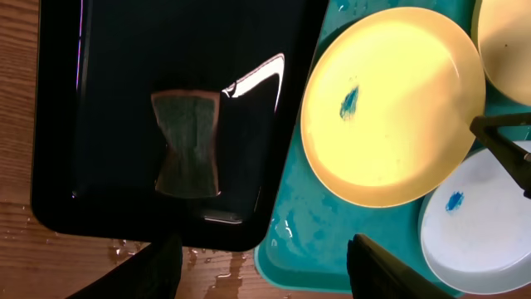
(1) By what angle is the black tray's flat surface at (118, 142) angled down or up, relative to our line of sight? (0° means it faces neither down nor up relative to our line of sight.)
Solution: 15 deg down
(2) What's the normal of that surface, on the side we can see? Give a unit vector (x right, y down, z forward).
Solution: x=0.15, y=0.26, z=-0.95
